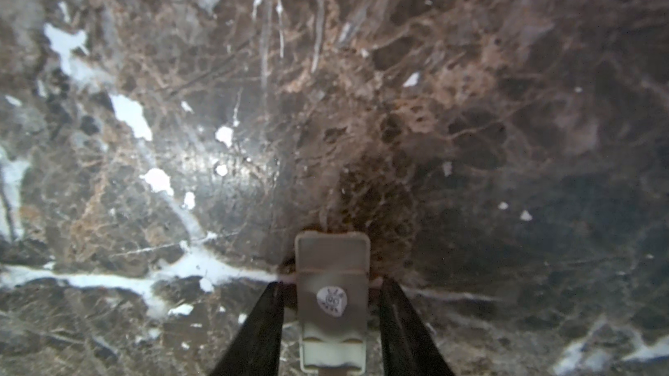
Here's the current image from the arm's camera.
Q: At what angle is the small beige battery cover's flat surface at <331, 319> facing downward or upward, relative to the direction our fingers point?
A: upward by 11 deg
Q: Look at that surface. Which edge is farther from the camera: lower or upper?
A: the lower edge
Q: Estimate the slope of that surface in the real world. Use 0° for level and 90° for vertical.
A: 1 deg
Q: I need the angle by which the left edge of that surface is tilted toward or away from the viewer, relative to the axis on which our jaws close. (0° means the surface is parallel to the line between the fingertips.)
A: away from the viewer by 3 deg
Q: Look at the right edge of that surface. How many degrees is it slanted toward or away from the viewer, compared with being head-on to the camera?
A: toward the viewer by 4 deg
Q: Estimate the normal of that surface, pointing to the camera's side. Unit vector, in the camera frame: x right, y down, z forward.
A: (-0.03, 0.42, -0.91)
